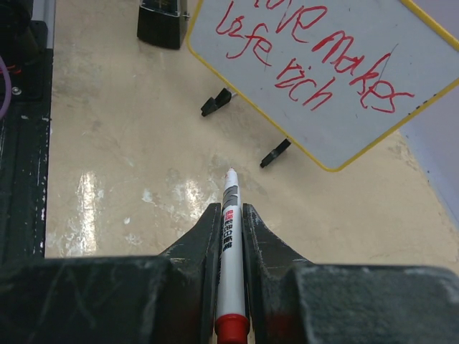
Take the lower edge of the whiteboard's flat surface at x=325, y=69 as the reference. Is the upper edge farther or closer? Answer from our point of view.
Closer
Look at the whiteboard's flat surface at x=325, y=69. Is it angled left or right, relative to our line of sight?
Left
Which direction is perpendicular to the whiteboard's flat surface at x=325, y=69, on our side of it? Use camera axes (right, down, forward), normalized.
[-0.50, 0.55, -0.67]
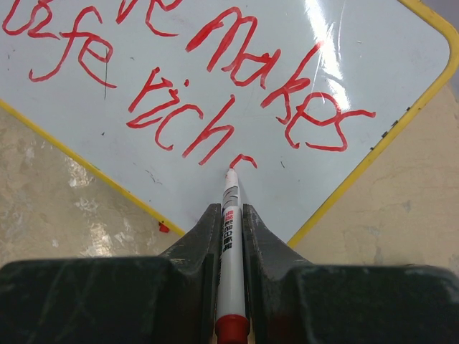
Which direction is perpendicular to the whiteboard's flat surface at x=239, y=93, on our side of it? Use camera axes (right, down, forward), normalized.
[-0.16, 0.24, -0.96]
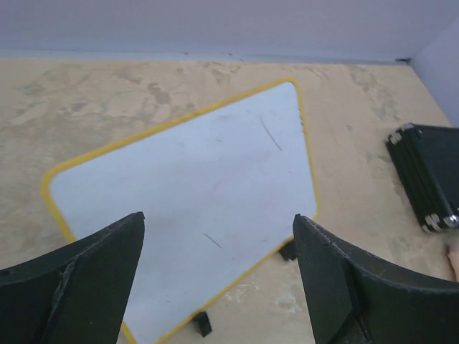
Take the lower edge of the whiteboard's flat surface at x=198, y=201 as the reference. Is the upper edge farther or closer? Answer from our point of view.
Closer
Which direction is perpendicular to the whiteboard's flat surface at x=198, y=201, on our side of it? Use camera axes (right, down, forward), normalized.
[0.57, 0.15, -0.80]
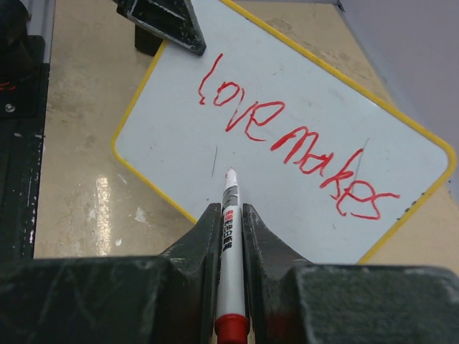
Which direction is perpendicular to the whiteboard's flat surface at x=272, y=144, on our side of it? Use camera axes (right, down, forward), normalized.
[-0.27, 0.07, -0.96]
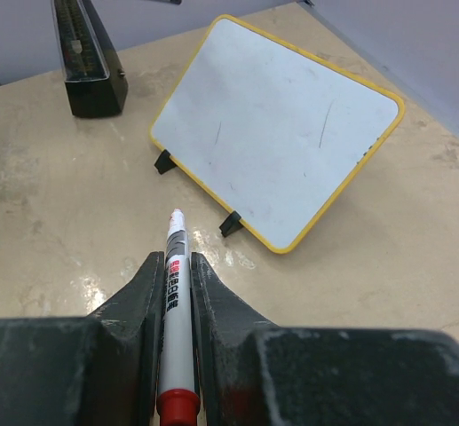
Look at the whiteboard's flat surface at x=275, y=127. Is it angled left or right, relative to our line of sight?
Left
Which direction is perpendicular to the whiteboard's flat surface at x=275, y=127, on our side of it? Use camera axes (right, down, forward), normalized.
[-0.47, -0.11, -0.87]
